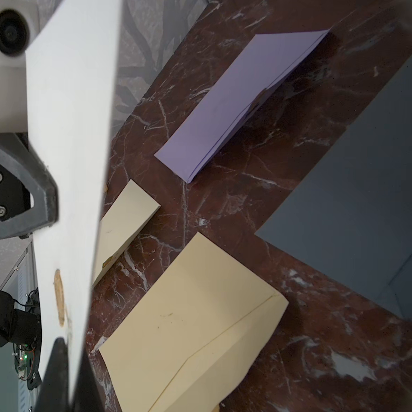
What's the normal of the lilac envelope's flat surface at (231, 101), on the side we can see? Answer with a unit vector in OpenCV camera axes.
[-0.48, -0.45, -0.75]
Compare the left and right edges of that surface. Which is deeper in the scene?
The left edge.
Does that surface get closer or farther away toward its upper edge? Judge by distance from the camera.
Farther away.
